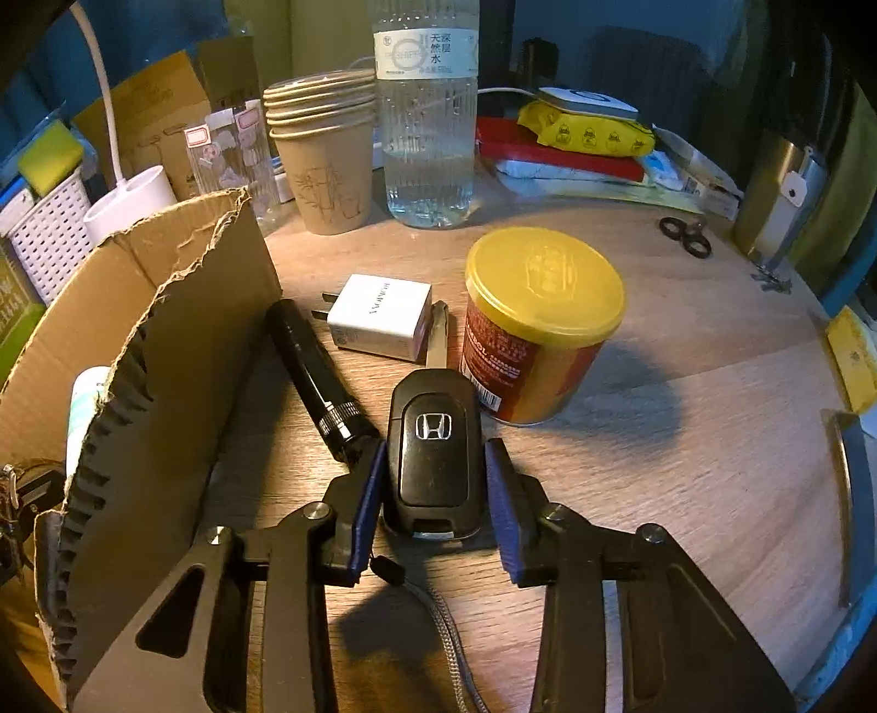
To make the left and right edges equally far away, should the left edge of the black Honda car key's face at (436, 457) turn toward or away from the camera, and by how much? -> turn it toward the camera by 3°
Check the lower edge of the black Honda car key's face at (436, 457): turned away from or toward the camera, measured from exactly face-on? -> toward
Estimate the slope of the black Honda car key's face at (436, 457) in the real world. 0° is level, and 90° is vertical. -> 3°
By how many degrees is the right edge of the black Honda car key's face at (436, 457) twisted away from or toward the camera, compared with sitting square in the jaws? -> toward by 3°
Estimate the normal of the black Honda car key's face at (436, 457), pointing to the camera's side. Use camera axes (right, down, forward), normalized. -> x=-0.04, y=-0.57, z=-0.82
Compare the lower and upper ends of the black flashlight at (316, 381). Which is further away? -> upper
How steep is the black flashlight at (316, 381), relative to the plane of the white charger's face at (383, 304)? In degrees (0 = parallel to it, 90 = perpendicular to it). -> 1°
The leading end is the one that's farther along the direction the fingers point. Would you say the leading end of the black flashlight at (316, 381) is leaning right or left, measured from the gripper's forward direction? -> left
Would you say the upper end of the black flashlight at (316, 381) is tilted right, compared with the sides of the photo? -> nope
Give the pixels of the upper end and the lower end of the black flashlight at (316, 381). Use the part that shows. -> (275, 302) and (362, 457)
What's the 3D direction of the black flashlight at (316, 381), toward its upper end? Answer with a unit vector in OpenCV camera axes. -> x=-0.59, y=-0.66, z=0.46
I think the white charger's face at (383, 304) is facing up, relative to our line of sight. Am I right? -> yep
